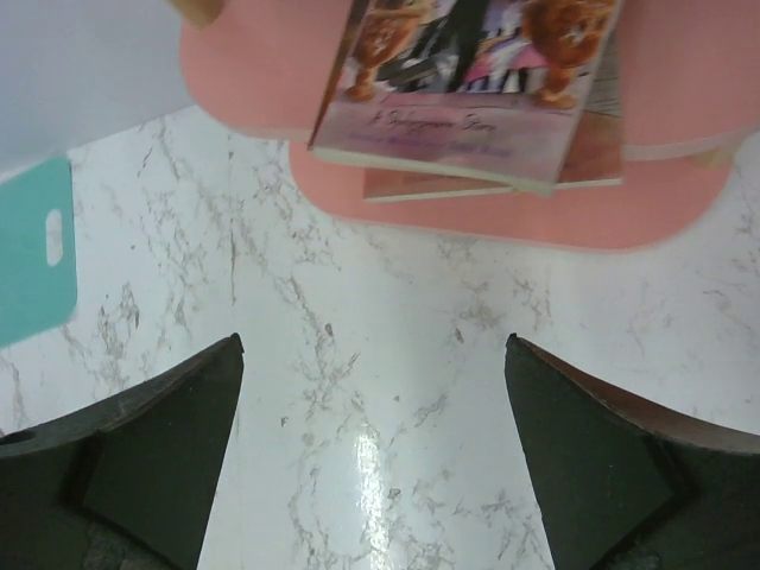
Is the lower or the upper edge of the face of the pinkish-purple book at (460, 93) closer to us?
Lower.

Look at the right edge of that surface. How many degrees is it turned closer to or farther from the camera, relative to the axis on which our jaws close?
Closer by 29°.

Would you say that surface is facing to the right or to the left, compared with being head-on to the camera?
Left.

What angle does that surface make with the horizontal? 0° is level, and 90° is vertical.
11°.

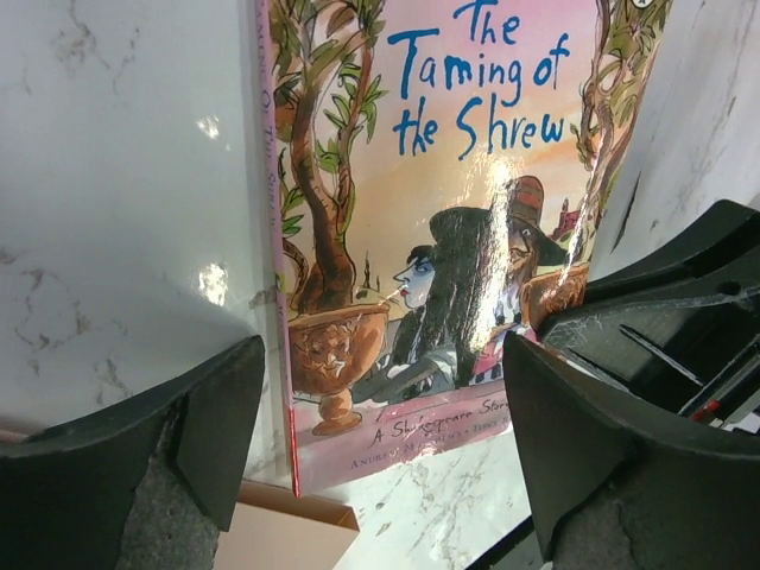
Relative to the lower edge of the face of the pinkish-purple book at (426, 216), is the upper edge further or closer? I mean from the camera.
Closer.

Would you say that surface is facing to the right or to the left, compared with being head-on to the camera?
Right.

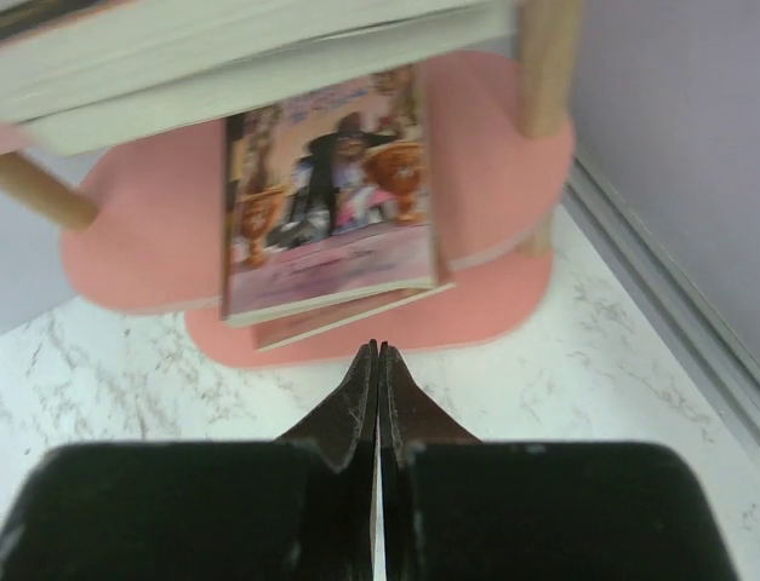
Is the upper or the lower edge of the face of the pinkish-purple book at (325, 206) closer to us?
Lower.

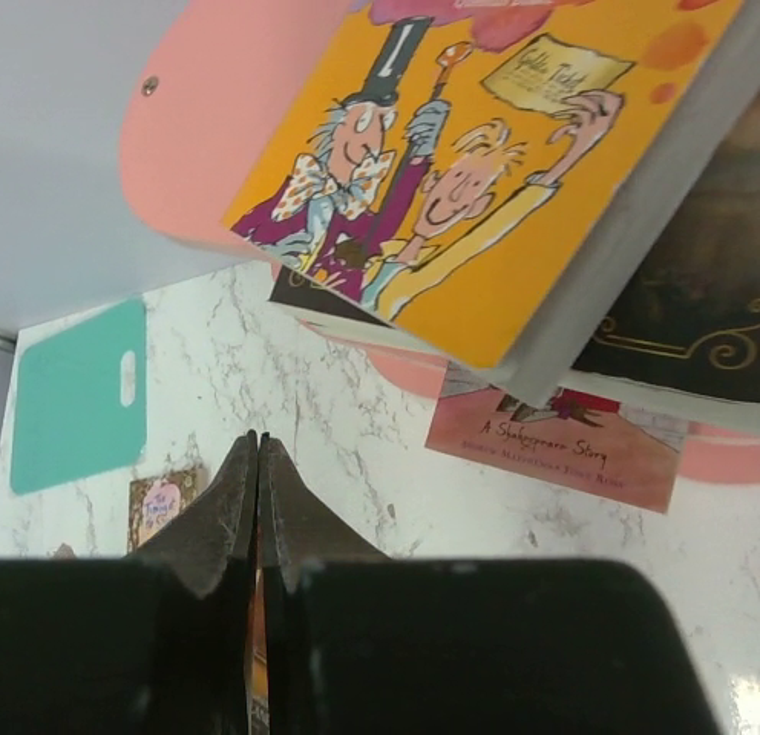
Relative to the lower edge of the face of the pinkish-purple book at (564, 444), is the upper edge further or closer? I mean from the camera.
Further.

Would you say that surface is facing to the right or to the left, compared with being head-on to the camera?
Left.

